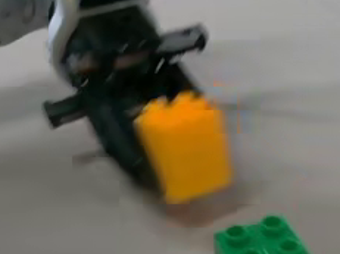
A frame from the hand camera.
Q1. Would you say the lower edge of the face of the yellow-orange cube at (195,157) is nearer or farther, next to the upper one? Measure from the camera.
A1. farther

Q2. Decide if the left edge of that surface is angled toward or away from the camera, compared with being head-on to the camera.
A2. toward

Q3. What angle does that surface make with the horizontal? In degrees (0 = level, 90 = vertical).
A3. 81 degrees

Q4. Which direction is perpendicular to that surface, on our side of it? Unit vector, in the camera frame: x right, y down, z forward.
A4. [0.26, 0.31, -0.91]

